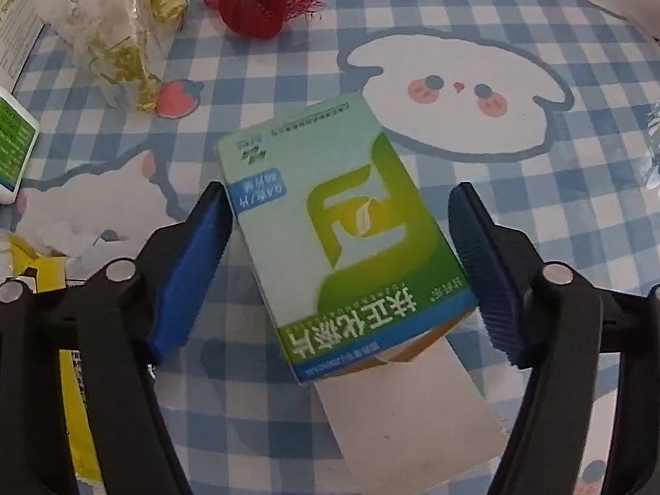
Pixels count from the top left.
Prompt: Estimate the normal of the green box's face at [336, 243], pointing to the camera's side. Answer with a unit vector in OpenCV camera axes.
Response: (-0.07, -0.27, -0.96)

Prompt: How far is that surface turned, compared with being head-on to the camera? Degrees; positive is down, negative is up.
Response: -16

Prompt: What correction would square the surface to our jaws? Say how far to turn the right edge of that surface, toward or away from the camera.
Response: turn it 2 deg away from the camera

